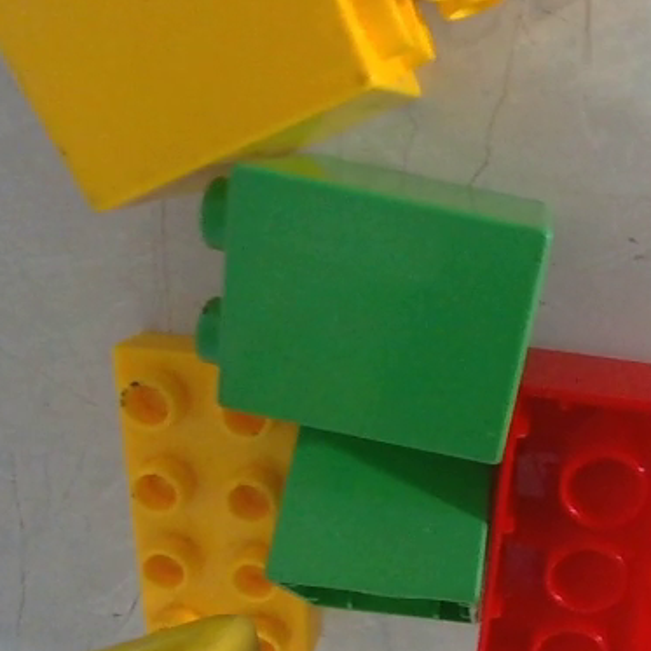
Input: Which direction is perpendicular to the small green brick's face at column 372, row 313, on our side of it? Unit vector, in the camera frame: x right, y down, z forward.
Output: [-0.29, 0.27, -0.92]
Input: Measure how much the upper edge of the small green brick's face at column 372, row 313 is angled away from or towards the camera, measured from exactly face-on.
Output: 15 degrees towards the camera
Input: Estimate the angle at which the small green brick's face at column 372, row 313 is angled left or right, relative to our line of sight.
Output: 14 degrees left
